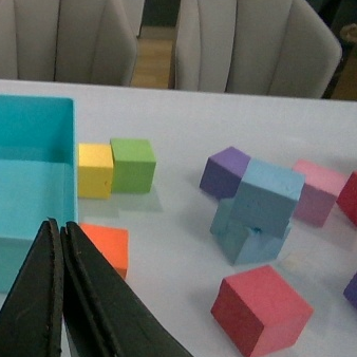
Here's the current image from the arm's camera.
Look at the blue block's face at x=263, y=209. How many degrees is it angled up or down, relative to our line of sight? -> Down by 34°
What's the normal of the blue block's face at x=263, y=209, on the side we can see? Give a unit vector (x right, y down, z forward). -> (-0.31, 0.50, -0.81)
